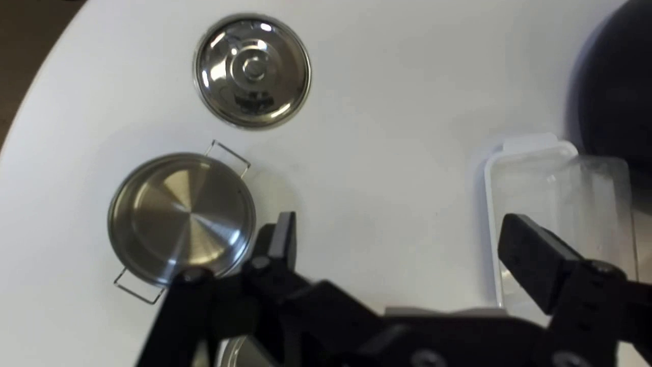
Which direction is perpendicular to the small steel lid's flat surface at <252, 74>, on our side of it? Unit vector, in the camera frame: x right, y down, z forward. [0.20, 0.08, -0.98]
